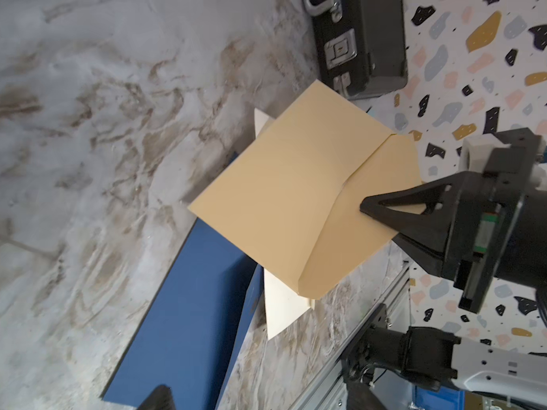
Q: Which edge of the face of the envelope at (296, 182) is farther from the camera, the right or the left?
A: The right edge.
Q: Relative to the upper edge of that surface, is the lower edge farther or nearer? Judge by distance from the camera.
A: Nearer.
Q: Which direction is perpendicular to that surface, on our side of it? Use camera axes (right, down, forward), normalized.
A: [0.23, -0.43, -0.87]
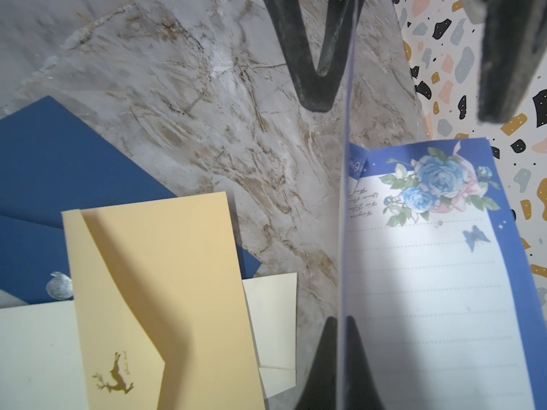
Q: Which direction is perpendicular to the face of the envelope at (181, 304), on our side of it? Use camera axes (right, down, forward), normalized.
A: [0.44, -0.17, -0.88]
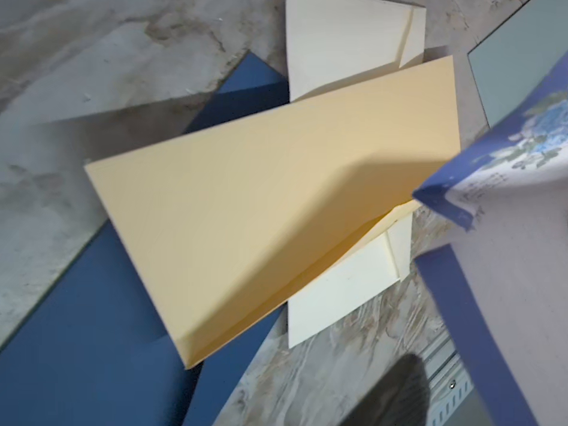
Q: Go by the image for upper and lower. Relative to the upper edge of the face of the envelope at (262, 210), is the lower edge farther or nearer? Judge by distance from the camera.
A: Farther.
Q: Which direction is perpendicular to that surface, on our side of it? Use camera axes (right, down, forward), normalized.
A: [0.51, 0.27, -0.82]
